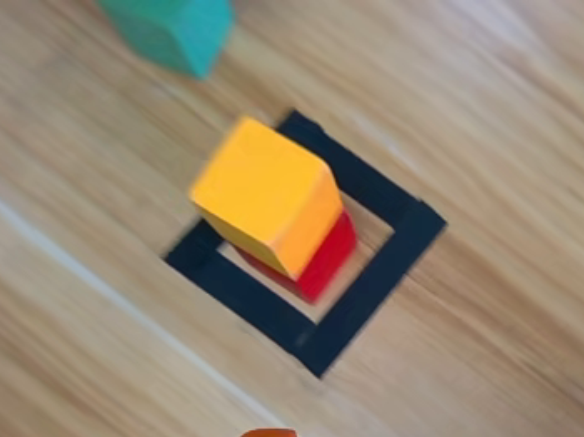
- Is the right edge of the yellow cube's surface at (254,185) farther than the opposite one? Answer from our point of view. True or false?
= False.
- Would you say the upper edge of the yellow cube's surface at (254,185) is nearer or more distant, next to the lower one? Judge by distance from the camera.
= More distant.
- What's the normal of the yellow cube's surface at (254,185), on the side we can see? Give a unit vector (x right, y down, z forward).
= (-0.22, -0.37, -0.90)
